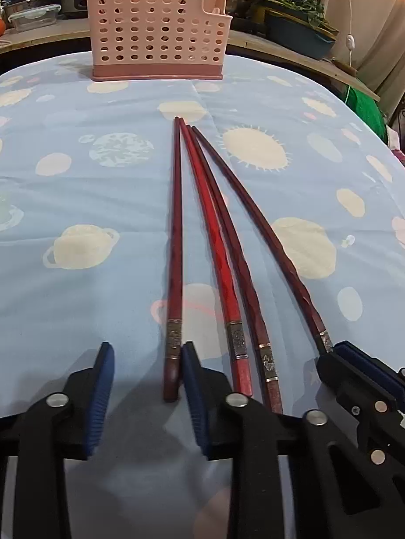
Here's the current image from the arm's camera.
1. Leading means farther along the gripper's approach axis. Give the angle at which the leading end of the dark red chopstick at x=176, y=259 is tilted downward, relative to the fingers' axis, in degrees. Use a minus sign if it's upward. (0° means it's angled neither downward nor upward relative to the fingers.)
-47
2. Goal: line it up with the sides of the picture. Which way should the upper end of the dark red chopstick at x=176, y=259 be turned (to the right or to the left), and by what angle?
Turn it left by 1 degree
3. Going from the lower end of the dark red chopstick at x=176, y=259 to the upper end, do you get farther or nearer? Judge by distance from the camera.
Farther
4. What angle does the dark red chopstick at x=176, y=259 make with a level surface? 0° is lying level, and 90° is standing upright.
0 degrees
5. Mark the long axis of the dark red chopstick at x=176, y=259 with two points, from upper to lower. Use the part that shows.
x=176, y=117 and x=170, y=401
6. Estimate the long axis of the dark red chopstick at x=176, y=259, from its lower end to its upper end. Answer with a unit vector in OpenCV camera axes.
(-0.03, -0.87, 0.49)
